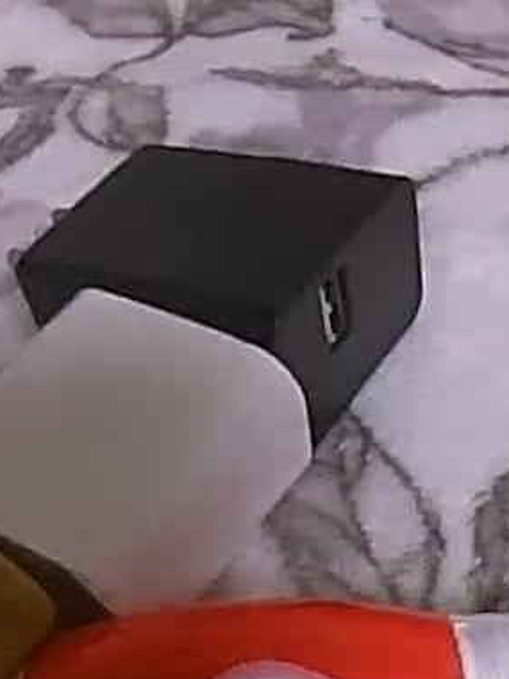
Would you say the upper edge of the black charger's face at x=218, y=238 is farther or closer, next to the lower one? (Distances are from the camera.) farther
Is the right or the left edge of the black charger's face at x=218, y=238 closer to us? right
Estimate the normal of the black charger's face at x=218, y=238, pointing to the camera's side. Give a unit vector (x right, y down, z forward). [-0.19, -0.74, -0.65]
